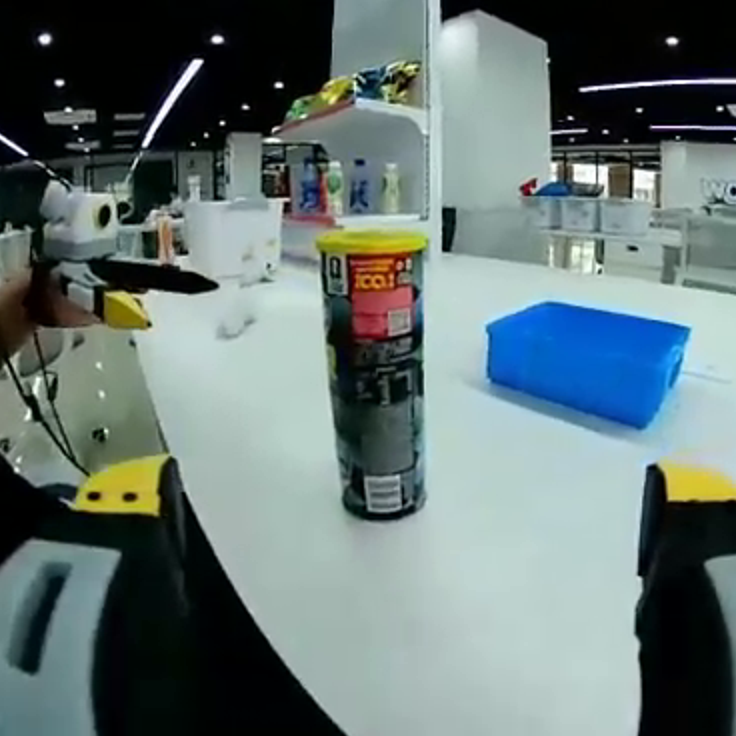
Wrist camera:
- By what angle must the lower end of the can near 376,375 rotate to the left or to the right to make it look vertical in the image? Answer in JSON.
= {"turn": "left", "degrees": 2}
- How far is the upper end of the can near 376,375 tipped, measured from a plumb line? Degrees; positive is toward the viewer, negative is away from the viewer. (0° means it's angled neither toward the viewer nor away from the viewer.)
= 0
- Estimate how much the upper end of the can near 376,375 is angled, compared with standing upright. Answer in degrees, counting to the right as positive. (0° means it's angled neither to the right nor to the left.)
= 1
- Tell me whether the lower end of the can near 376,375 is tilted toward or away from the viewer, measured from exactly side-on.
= Away
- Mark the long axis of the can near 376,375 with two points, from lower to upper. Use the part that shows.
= 382,519 and 374,230
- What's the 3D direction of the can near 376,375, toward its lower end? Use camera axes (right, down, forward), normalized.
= x=0.03, y=0.92, z=0.40
